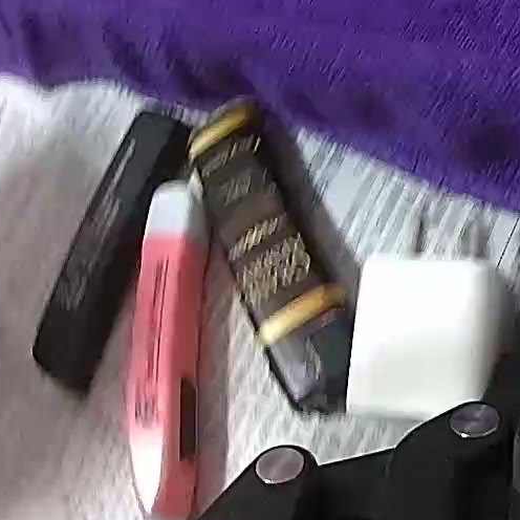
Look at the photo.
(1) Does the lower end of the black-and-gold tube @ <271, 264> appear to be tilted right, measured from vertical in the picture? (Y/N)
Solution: Y
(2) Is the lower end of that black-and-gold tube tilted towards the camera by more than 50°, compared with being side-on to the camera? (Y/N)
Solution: N
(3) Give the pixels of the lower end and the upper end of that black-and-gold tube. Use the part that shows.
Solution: <339, 412> and <219, 109>
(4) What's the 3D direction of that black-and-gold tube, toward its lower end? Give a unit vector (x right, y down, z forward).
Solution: (0.31, 0.79, -0.52)
